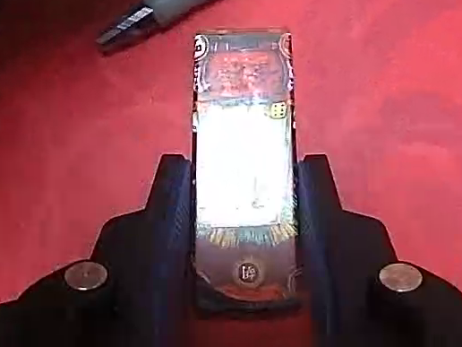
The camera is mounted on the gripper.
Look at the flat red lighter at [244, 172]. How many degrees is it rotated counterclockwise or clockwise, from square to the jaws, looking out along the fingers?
0 degrees.
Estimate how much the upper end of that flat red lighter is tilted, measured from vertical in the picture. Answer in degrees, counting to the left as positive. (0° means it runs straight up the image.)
0
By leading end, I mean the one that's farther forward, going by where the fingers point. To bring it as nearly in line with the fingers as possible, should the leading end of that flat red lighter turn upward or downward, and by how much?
Turn it 48 degrees down.
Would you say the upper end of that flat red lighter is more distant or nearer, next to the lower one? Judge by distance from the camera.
More distant.
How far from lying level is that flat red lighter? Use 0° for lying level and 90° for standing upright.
3 degrees.
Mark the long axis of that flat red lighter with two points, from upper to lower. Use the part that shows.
[244, 30] and [244, 312]
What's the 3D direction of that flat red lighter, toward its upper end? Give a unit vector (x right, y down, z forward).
[0.01, -0.98, 0.22]
